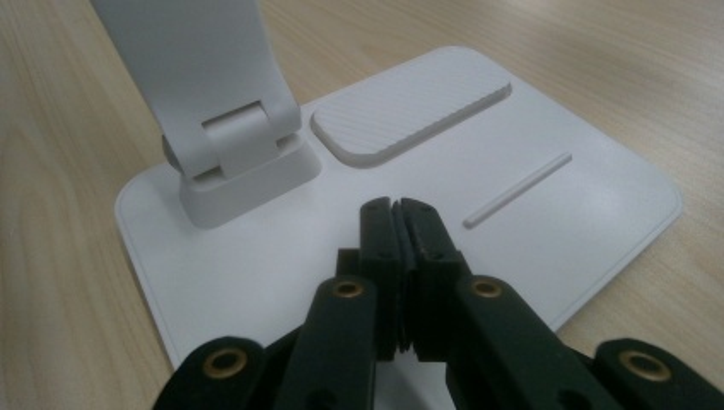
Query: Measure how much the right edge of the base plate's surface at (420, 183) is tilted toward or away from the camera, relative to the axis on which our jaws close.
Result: 1° away from the camera
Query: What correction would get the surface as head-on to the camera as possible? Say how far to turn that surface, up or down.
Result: turn it 39° down
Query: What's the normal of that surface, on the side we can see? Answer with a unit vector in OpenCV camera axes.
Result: x=0.02, y=-0.57, z=-0.82
